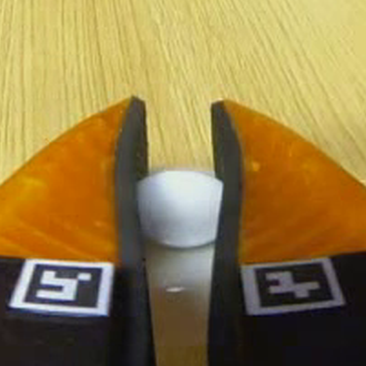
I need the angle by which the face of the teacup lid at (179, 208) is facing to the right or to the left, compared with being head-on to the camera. 1 degree to the left
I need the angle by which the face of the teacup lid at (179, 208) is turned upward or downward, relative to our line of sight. 34 degrees upward
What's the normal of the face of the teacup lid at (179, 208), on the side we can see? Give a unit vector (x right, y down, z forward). x=-0.02, y=-0.60, z=-0.80
